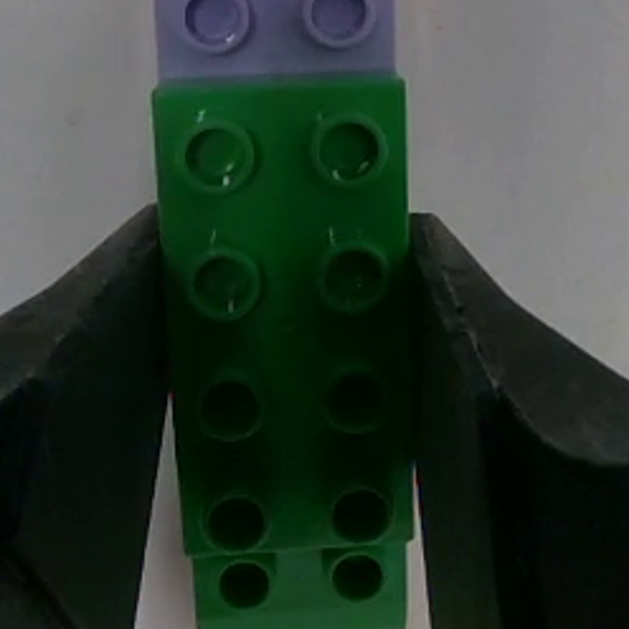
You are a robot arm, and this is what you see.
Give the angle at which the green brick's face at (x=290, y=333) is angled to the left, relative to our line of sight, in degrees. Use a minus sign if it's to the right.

-3

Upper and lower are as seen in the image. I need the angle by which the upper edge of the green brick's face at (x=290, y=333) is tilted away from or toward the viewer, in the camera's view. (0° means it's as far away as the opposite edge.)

toward by 24°

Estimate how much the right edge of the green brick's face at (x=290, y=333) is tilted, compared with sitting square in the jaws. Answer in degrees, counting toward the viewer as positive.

-5

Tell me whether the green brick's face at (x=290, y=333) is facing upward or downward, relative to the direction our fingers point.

up

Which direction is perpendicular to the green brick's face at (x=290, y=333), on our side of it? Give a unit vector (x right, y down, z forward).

x=0.07, y=0.38, z=-0.92

